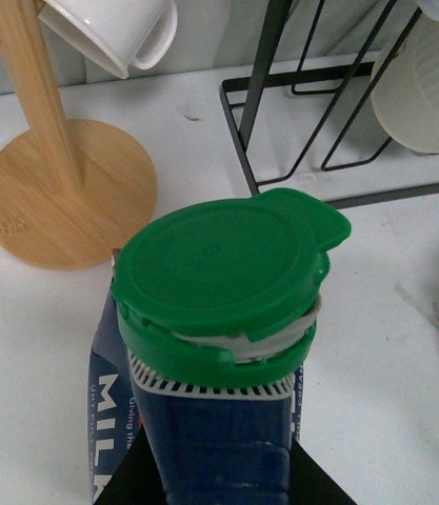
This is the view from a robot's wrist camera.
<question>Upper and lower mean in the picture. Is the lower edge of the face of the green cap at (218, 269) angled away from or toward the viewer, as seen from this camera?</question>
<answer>toward the viewer</answer>
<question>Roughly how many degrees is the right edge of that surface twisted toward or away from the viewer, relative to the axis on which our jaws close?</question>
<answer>toward the viewer by 14 degrees</answer>
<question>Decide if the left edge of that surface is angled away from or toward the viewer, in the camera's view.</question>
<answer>away from the viewer</answer>
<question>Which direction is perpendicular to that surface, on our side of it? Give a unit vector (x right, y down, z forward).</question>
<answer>x=-0.11, y=-0.69, z=-0.72</answer>
